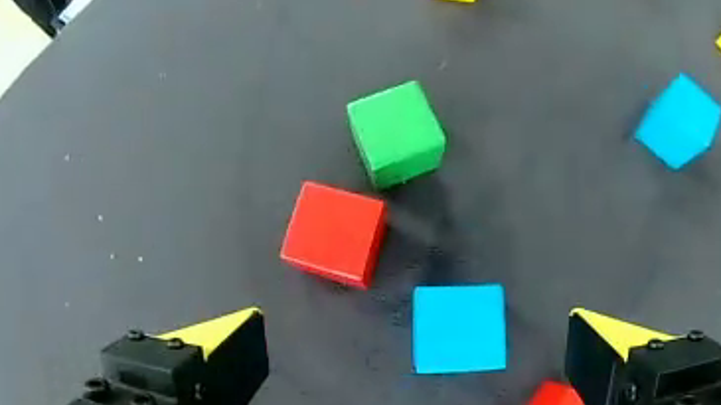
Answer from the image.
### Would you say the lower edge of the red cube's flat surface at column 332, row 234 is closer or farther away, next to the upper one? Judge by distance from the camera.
closer

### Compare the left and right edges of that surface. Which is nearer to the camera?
the right edge

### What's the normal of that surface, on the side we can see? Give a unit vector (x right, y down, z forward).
[-0.10, -0.28, -0.95]

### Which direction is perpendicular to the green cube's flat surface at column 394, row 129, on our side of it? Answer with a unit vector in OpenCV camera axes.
[-0.09, -0.27, -0.96]

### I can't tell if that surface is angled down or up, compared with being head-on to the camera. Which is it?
up

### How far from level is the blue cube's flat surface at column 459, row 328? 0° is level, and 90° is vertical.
2°

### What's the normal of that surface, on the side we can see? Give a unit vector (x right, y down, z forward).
[-0.12, -0.29, -0.95]

